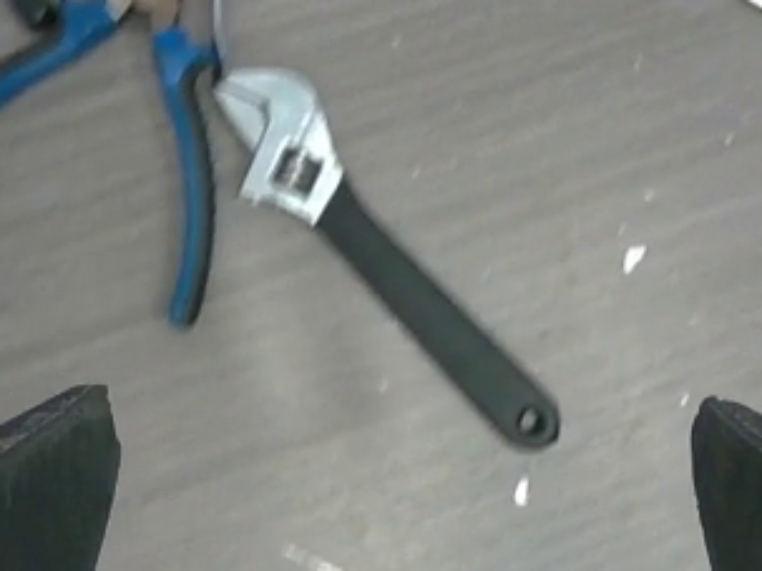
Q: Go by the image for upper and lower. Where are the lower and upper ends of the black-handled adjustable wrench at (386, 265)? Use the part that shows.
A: (548, 446) and (221, 81)
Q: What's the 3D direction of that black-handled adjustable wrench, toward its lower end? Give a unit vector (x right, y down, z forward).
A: (0.67, 0.74, 0.09)
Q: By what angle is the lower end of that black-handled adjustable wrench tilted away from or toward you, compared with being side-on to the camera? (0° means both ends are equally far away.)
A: 5° away from me
